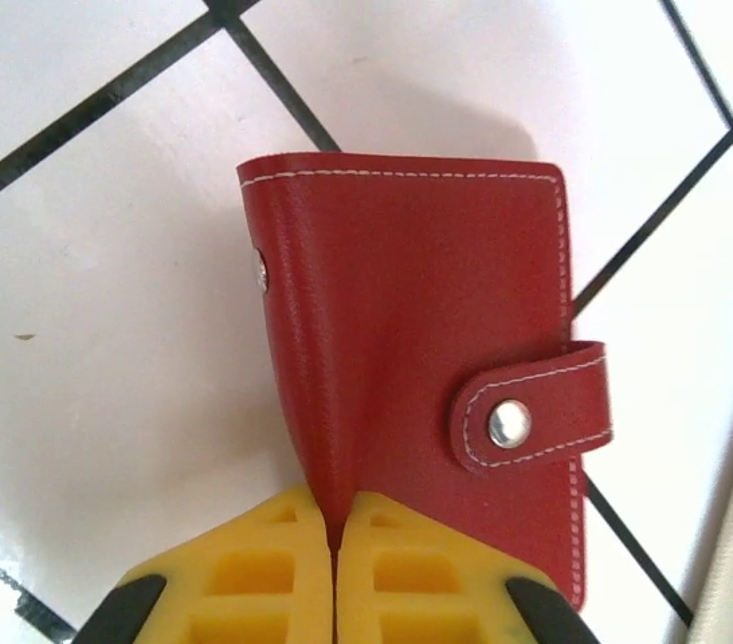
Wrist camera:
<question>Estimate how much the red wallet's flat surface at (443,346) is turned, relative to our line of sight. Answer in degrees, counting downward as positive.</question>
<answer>6</answer>
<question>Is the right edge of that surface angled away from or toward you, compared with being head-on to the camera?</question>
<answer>Away</answer>
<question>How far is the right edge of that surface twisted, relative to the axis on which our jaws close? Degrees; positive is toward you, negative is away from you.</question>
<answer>-27</answer>
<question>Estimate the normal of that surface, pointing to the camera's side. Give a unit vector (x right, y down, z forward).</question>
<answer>x=0.51, y=0.05, z=-0.86</answer>
